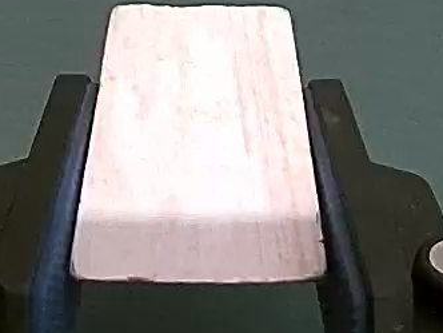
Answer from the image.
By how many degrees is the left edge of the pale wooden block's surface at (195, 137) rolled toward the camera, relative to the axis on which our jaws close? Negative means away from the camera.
-3
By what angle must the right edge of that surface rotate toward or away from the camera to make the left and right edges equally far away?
turn it 4 deg away from the camera
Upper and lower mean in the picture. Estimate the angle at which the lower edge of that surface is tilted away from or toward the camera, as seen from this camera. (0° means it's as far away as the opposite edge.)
47 deg toward
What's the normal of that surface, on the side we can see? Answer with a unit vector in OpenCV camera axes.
(-0.02, -0.71, -0.71)
